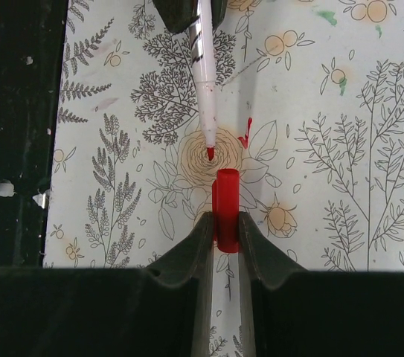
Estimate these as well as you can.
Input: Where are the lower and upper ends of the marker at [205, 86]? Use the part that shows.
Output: [211, 160] and [198, 0]
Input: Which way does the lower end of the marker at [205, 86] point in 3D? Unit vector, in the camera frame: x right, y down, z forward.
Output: (0.09, 0.93, 0.36)
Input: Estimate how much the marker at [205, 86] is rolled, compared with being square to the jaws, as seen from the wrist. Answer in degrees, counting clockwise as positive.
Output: -4
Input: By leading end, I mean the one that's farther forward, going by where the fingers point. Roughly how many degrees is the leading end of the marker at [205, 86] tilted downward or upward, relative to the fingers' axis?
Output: 62° up
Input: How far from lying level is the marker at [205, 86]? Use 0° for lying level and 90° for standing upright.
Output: 23°
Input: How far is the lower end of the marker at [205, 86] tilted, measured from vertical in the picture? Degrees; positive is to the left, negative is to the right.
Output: -5
